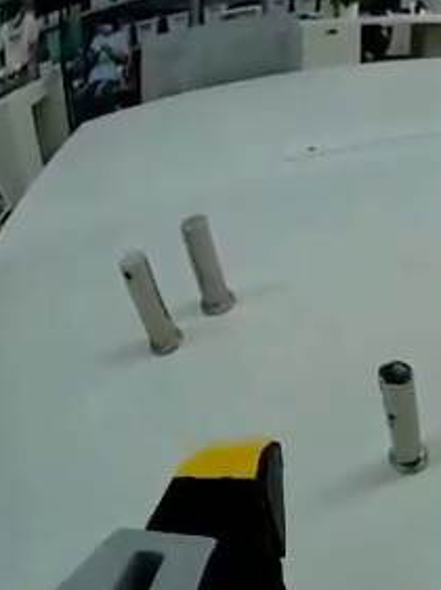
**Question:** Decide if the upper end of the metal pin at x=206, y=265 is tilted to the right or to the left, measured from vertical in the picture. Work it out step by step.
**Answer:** Ends: upper x=192, y=216; lower x=222, y=313
Result: To the left

